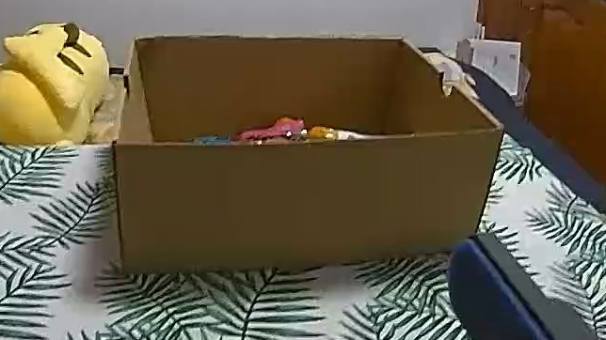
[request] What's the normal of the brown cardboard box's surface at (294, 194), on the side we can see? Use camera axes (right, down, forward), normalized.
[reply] x=0.22, y=0.55, z=-0.81
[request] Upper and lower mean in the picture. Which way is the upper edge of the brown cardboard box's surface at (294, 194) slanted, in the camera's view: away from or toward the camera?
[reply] Toward
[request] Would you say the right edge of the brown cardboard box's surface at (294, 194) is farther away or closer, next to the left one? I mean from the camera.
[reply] Farther away
